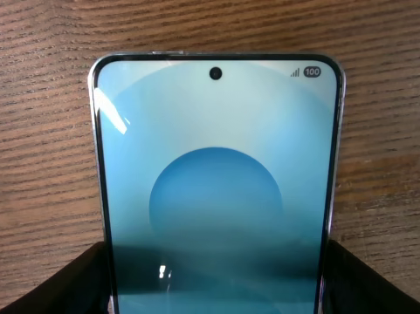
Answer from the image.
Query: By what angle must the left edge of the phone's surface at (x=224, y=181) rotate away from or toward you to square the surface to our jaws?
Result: 0°.
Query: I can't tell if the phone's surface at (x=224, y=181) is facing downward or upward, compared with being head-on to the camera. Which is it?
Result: Down.
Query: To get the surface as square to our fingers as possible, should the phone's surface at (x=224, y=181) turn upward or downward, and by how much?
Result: Turn it down by 12°.
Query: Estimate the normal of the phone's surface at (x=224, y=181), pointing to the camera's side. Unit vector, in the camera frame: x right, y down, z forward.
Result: (-0.02, 0.24, -0.97)
